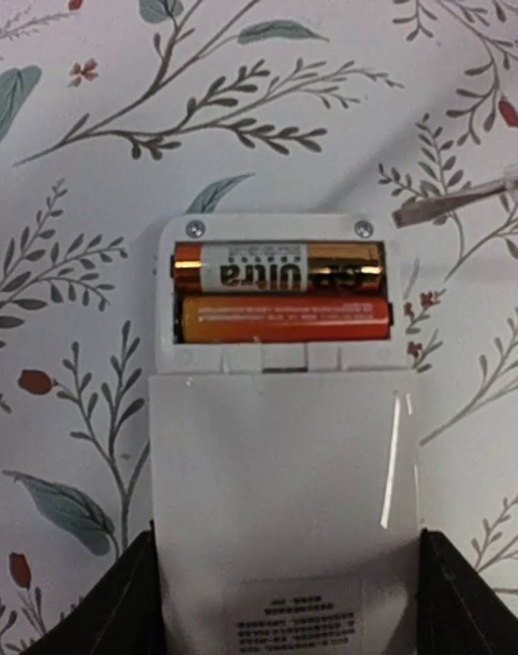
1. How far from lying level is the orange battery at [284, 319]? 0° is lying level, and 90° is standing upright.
1°
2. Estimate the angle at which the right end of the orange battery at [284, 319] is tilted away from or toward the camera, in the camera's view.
5° away
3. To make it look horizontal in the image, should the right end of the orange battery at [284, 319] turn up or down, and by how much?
0°
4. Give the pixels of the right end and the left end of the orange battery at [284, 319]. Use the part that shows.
[390, 319] and [179, 320]
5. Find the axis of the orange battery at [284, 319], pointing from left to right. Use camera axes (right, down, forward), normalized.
[1.00, -0.01, 0.03]
